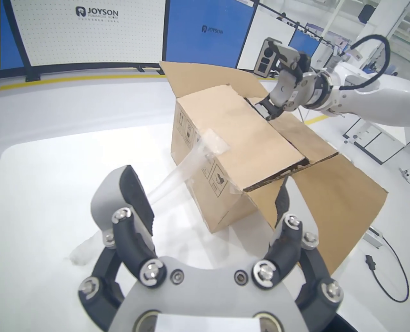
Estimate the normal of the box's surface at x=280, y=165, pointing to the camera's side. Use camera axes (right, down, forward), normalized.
(0.21, -0.62, -0.76)
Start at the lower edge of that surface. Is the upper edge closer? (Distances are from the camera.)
Nope.
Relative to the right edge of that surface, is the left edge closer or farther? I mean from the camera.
Closer.
